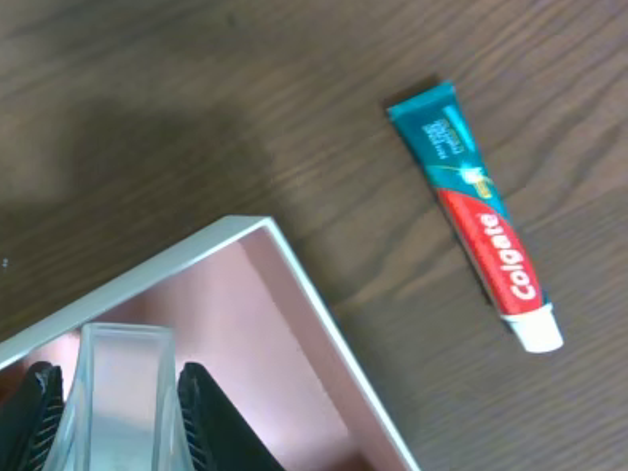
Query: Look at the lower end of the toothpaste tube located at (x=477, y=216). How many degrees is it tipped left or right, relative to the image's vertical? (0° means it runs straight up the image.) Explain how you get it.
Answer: Ends: lower (x=546, y=351); upper (x=416, y=95)
Result: right by 27 degrees
